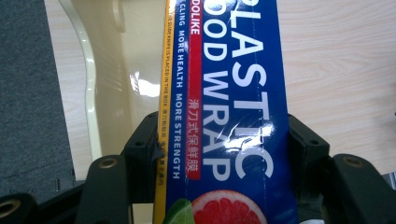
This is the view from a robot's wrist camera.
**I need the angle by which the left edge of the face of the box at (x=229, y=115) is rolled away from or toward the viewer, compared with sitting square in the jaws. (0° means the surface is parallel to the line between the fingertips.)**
Toward by 4 degrees.

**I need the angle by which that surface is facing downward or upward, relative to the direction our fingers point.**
Up by 33 degrees.

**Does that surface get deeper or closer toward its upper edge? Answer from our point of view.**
Deeper.

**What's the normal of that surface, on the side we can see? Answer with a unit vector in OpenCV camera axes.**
x=0.06, y=-0.27, z=-0.96

